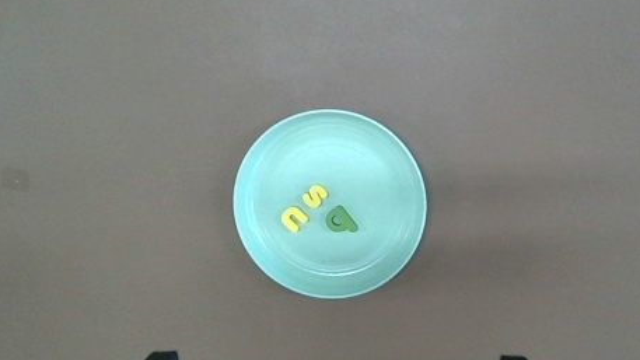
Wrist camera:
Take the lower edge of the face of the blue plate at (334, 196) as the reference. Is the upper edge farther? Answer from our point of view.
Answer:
No.
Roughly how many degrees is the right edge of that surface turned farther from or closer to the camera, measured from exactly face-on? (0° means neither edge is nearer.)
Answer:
Closer by 7 deg.
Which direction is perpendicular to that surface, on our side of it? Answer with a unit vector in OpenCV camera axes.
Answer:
[-0.14, 0.16, -0.98]
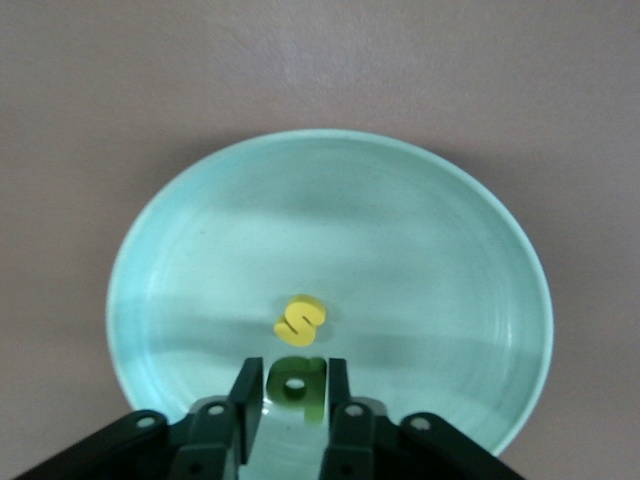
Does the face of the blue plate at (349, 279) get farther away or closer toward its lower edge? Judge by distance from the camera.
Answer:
Farther away.
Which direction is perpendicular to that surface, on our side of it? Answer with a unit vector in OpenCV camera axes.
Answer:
[-0.07, 0.32, -0.95]
